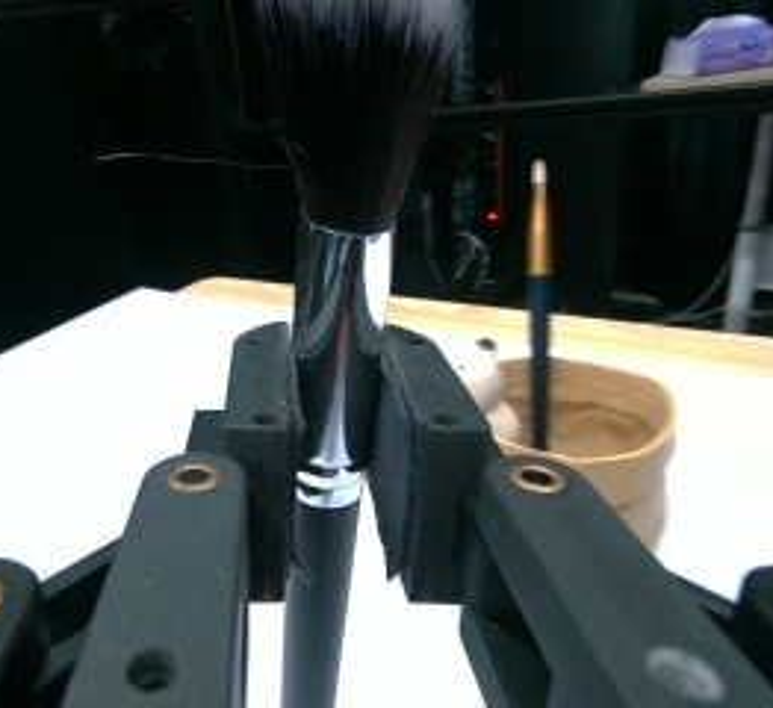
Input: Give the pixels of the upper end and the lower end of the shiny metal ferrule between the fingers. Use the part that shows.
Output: (350, 218) and (328, 507)
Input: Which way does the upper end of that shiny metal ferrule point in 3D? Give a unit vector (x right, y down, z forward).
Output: (0.09, -0.93, -0.34)
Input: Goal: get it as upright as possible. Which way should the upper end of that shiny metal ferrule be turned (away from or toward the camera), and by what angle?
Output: Turn it toward the camera by 5°.
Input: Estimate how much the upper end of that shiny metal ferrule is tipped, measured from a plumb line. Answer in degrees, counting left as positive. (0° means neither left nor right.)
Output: -12
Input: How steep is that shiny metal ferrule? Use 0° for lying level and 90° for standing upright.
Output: 77°.
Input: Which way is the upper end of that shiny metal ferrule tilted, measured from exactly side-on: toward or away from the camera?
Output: Toward.
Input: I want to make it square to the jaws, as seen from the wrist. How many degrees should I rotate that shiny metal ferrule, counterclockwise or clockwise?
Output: Turn it counterclockwise by 1°.
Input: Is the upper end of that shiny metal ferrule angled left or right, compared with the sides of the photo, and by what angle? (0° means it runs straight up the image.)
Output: Right by 4°.
